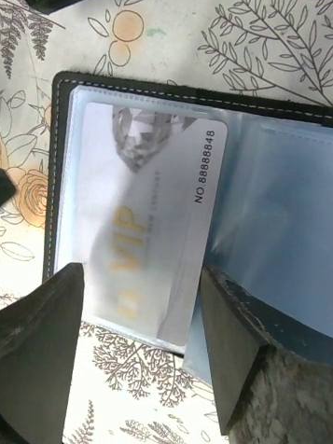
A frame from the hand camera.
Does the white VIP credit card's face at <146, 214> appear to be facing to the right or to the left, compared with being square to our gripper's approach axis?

left

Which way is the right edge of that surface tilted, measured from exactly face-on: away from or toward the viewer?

toward

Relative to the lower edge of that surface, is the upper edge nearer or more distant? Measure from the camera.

nearer

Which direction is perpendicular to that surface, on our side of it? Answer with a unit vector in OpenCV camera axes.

x=-0.38, y=0.22, z=-0.90

